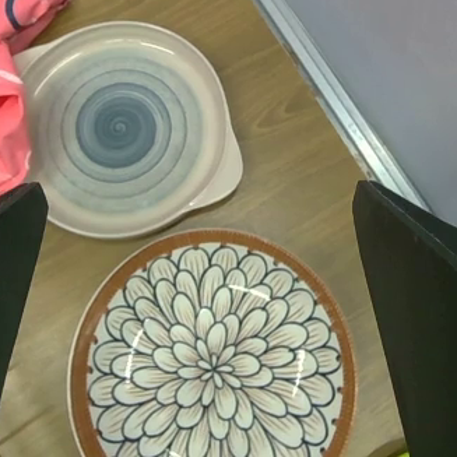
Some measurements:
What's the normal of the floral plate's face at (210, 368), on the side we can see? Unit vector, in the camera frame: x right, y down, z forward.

x=0.03, y=-0.10, z=-0.99

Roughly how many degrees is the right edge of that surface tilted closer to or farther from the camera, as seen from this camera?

0°

